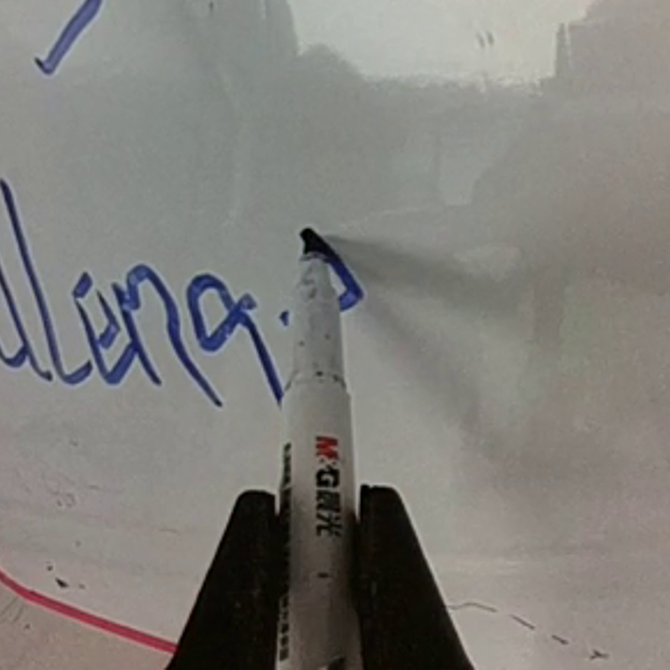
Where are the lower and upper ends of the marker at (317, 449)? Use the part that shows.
(320, 669) and (316, 229)

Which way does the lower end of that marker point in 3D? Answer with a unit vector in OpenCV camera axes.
[0.02, 0.63, -0.78]

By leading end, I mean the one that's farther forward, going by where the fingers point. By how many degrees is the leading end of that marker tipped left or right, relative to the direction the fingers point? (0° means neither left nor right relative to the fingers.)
1° left

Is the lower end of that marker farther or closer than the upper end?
closer

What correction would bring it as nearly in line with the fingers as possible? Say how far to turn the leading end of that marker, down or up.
turn it 3° up

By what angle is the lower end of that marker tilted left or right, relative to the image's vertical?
1° right

